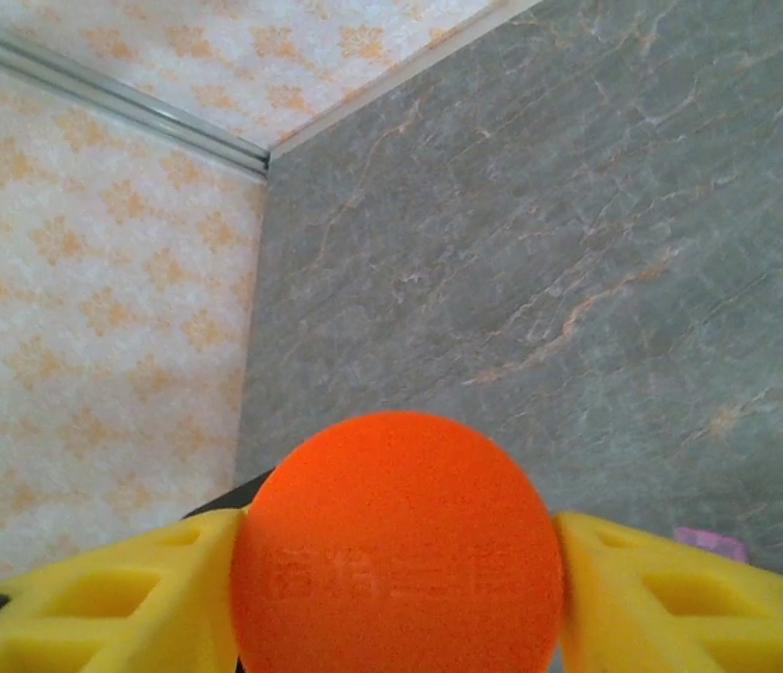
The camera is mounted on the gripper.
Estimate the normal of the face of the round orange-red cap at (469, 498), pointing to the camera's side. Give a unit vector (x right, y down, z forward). x=-0.11, y=-0.33, z=-0.94
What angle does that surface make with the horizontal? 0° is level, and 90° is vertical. 40°
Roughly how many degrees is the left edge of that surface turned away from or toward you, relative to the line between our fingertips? Away by 5°
